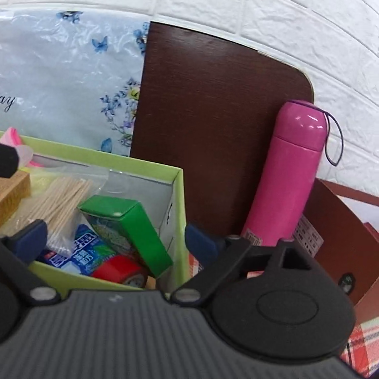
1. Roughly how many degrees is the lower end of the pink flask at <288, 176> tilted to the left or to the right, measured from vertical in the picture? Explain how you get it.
Ends: lower <260, 248>; upper <306, 102>
Result: 17 deg to the left
